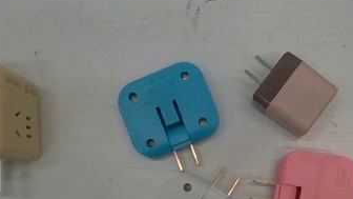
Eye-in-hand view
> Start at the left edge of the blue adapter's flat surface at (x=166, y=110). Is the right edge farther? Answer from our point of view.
no
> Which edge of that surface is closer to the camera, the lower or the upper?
the lower edge
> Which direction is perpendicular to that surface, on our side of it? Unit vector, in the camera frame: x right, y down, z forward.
[-0.15, -0.20, -0.97]
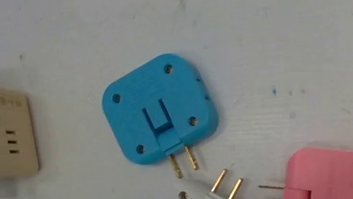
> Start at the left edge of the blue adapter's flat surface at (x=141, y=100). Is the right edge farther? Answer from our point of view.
no
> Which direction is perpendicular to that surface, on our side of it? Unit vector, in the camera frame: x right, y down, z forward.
[-0.45, -0.13, -0.88]
